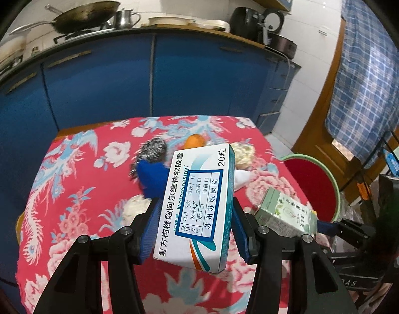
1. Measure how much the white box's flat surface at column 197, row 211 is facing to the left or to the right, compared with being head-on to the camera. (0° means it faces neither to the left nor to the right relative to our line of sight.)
left by 23 degrees
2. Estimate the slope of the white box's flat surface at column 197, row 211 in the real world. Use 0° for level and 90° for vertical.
35 degrees
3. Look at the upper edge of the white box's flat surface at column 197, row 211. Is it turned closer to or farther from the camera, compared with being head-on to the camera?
farther
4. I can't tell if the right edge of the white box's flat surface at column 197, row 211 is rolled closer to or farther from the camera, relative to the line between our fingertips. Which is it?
closer
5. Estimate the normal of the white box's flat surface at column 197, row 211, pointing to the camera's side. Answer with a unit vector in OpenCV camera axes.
(-0.38, -0.45, -0.81)
